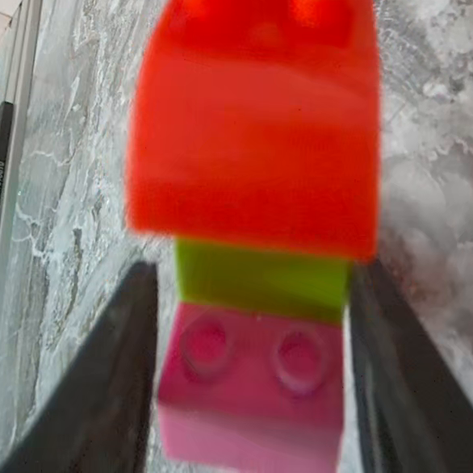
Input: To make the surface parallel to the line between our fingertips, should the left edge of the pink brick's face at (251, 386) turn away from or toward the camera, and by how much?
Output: turn it 3° toward the camera
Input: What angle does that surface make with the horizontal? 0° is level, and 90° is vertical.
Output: 47°
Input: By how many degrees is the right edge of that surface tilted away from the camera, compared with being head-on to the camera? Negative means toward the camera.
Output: -4
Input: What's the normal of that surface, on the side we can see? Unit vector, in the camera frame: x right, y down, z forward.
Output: x=-0.09, y=-0.28, z=-0.96
